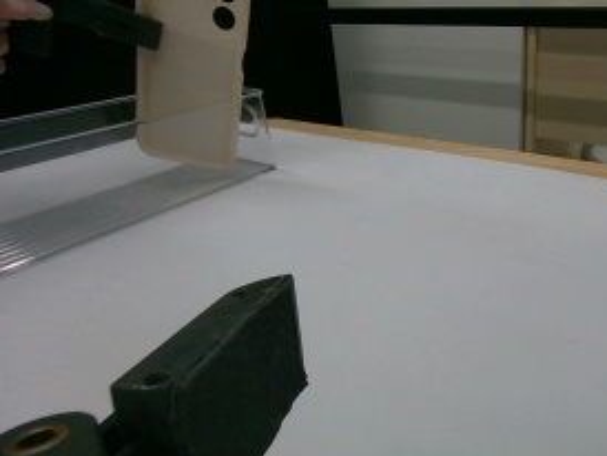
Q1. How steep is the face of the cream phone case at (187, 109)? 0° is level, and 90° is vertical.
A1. 68°

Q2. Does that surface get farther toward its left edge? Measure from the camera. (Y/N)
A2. Y

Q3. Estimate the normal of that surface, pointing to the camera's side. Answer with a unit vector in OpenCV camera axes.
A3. [-0.35, 0.10, -0.93]

